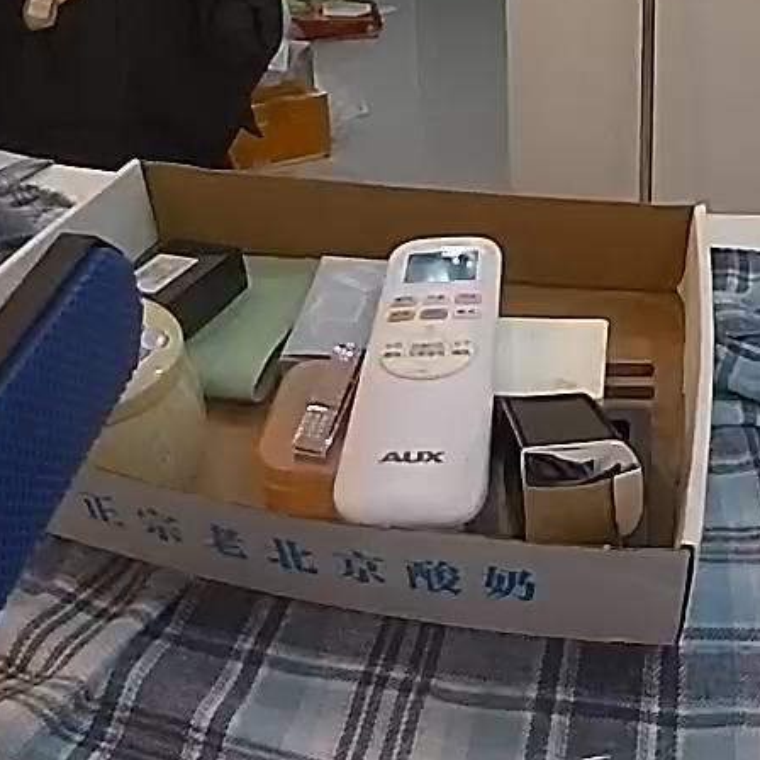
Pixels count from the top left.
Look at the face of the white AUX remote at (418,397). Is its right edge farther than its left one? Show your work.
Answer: Normal (right, down, forward): x=-0.13, y=-0.79, z=-0.60
Result: No
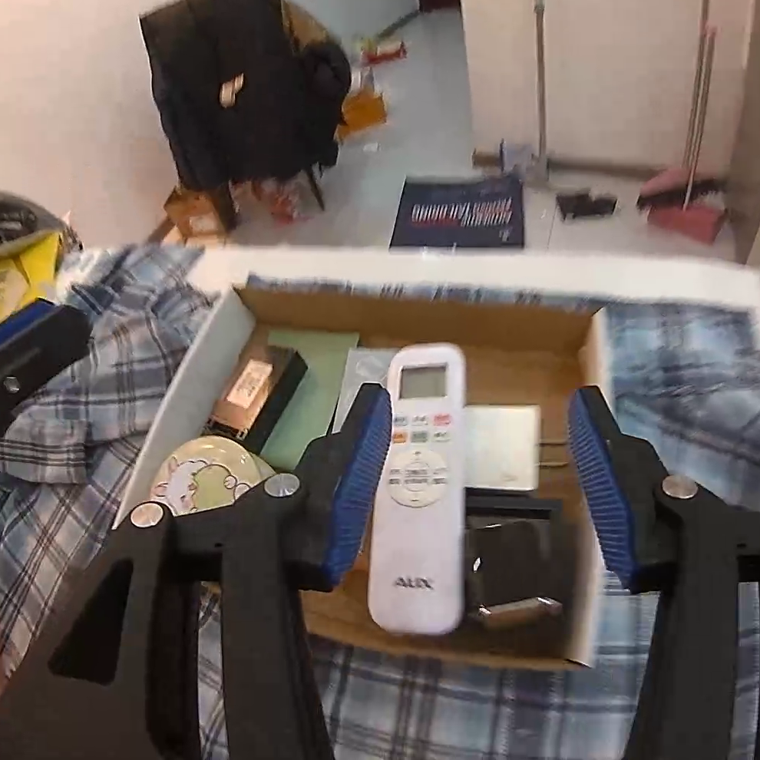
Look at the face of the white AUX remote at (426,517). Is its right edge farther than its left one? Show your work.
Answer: Normal (right, down, forward): x=-0.28, y=-0.49, z=-0.82
Result: No
